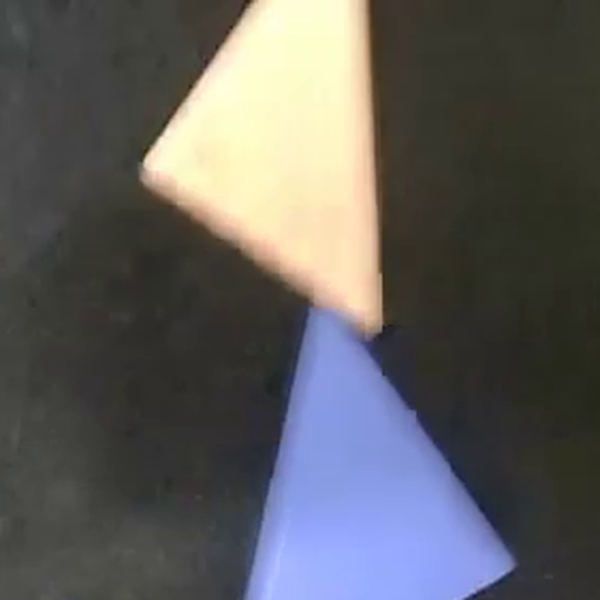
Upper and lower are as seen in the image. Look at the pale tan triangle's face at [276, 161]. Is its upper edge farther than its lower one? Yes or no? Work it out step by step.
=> Normal (right, down, forward): (0.19, 0.32, -0.93)
Result: No
